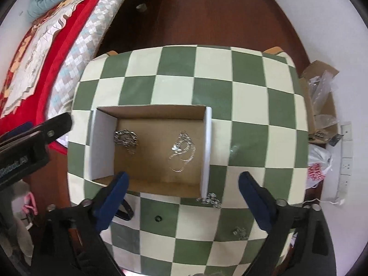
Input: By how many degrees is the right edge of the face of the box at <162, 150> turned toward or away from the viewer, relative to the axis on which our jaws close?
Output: 5° toward the viewer
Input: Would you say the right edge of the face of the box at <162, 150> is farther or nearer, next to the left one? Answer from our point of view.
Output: Nearer
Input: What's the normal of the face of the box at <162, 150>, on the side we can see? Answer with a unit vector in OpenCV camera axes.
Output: (-0.09, -0.07, -0.99)
